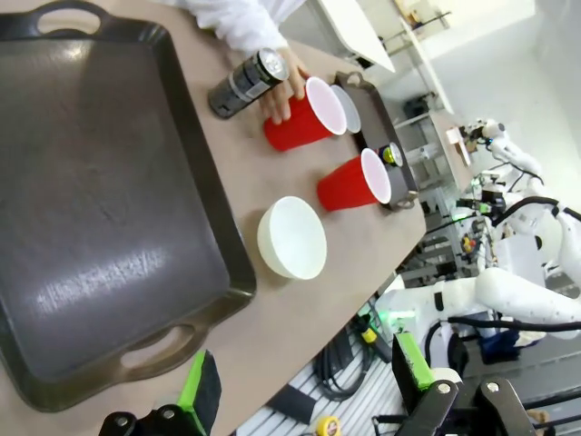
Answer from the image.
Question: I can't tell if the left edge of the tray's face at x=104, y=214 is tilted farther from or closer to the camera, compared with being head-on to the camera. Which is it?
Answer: closer to the camera

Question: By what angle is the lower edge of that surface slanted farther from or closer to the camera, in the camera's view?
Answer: 17 degrees closer to the camera

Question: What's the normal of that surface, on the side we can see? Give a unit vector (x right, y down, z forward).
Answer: x=0.75, y=-0.27, z=-0.60

